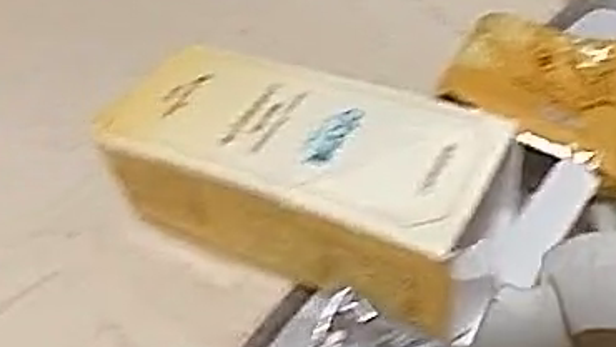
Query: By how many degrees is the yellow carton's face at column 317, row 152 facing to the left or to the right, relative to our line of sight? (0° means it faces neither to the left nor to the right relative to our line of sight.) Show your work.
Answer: Normal (right, down, forward): (-0.10, -0.69, -0.72)
Result: 7° left
